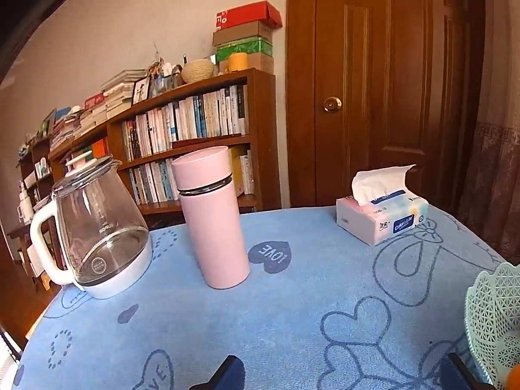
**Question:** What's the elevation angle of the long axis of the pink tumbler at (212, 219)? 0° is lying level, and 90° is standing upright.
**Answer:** 88°

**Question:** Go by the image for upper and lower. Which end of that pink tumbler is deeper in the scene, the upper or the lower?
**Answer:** The lower end

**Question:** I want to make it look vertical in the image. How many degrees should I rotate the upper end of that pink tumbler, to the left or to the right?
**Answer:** Turn it 11° to the right

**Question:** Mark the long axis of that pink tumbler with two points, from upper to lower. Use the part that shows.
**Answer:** (201, 149) and (228, 288)

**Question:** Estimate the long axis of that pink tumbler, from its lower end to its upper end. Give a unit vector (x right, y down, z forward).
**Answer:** [-0.09, -0.94, -0.34]

